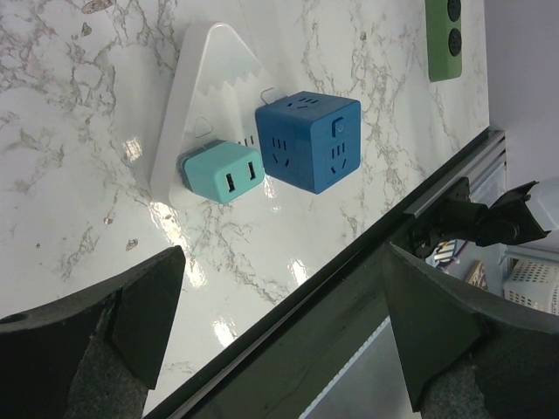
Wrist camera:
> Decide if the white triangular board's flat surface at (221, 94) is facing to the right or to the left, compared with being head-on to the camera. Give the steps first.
Normal (right, down, forward): [0.68, 0.29, -0.68]
Result: Right.
